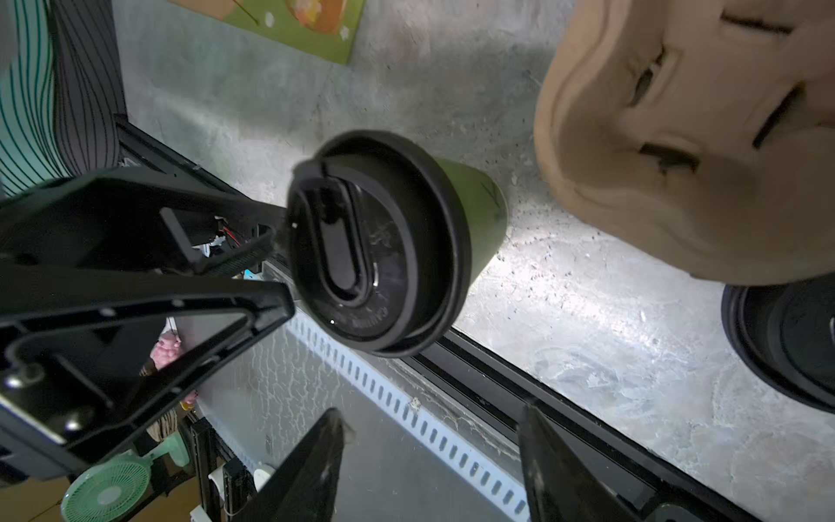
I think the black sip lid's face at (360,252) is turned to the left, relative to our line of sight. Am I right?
Yes

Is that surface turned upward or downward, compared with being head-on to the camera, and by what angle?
Downward by 18 degrees

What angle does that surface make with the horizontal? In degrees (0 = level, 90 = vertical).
6 degrees

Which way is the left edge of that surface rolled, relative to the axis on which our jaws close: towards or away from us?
Away from us

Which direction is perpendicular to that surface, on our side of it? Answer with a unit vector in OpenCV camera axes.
(-0.45, 0.28, -0.85)

